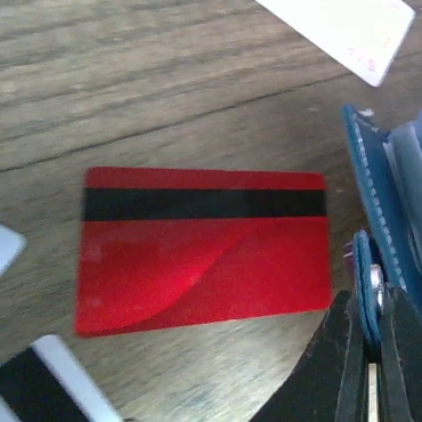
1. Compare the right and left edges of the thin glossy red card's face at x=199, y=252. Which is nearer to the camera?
Left
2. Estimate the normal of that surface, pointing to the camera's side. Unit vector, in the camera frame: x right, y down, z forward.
(0.17, -0.12, -0.98)
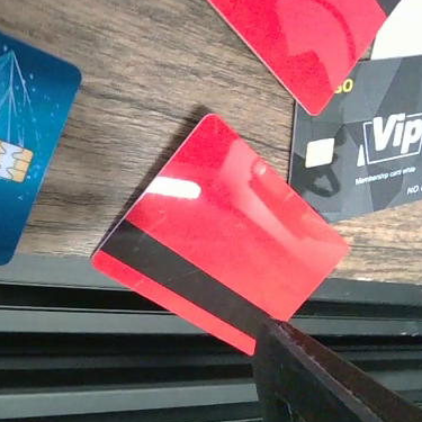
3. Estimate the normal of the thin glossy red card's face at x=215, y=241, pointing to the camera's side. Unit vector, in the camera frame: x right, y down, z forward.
(0.53, 0.40, -0.75)
